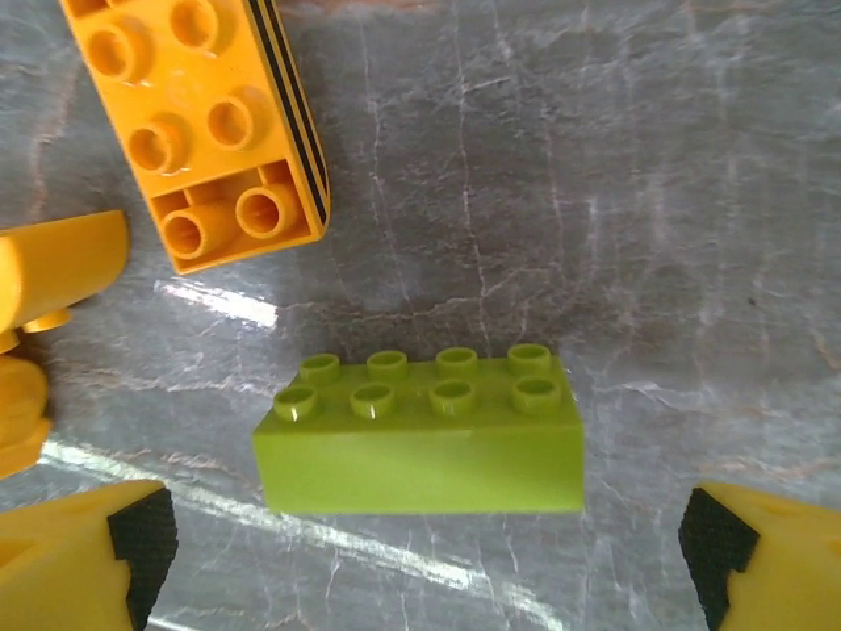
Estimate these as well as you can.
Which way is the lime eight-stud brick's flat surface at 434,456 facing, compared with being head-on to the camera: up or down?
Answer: Down.
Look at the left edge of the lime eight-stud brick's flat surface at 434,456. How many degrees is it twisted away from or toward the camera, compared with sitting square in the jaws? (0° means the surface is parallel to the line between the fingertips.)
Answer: Away by 7 degrees.
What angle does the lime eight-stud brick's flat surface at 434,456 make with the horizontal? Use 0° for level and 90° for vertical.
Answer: 1 degree.
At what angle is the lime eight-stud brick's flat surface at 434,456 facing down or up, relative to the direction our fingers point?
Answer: Up by 7 degrees.
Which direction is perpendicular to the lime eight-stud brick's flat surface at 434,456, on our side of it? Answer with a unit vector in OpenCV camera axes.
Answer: [-0.13, 0.33, -0.94]
